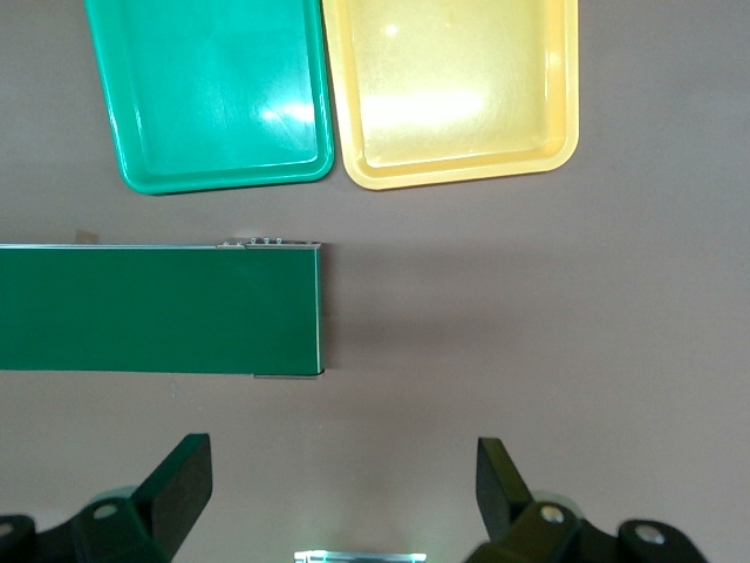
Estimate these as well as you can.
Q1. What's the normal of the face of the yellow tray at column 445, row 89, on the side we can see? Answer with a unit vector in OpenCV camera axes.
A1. (-0.03, 0.24, -0.97)

